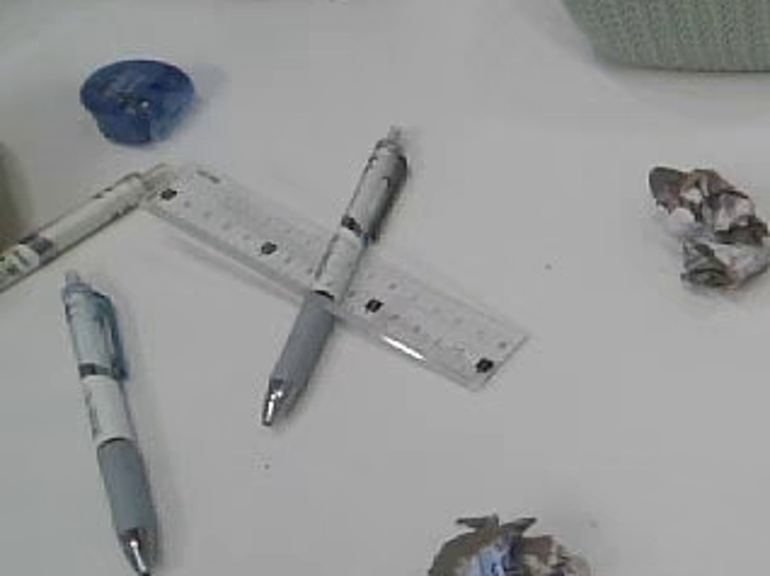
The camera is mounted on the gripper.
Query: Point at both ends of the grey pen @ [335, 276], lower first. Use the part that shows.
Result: [266, 425] and [402, 131]
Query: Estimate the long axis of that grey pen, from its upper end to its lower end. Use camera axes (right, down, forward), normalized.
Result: x=-0.31, y=0.76, z=-0.57
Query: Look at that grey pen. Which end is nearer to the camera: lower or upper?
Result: lower
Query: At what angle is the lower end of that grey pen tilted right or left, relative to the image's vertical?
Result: left by 25°
